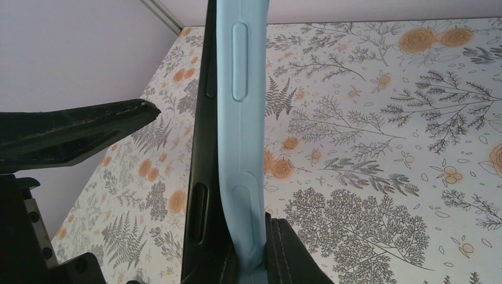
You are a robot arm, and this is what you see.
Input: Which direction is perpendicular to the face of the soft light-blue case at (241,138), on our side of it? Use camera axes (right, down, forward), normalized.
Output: x=0.13, y=0.17, z=-0.98
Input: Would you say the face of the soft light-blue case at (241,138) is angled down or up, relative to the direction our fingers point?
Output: Up.
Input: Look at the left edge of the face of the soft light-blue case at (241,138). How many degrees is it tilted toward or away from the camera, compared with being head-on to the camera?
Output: 5° toward.
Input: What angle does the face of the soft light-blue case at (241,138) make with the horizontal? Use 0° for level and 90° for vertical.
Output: 54°.
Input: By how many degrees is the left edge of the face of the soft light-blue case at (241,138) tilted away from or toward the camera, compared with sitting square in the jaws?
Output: 10° toward.
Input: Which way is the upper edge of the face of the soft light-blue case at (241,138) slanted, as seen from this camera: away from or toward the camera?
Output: Toward.
